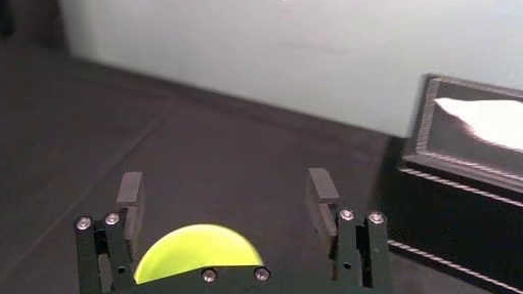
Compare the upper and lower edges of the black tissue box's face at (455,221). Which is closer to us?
The upper edge
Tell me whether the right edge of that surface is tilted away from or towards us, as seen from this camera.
Towards us
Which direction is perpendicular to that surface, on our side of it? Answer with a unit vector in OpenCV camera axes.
x=-0.42, y=0.59, z=-0.69
